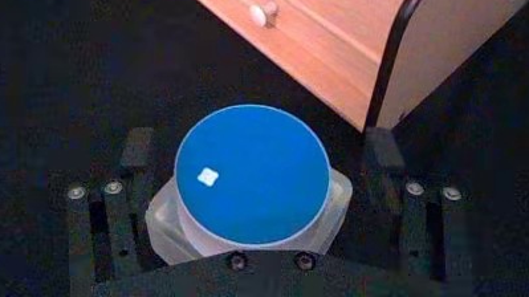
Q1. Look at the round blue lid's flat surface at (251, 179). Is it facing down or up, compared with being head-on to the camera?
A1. Up.

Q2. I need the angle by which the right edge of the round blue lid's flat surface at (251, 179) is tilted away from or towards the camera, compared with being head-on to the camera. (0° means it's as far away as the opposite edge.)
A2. Towards by 1 degree.

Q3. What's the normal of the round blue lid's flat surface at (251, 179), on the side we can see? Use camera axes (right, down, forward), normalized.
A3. (0.00, -0.58, -0.81)

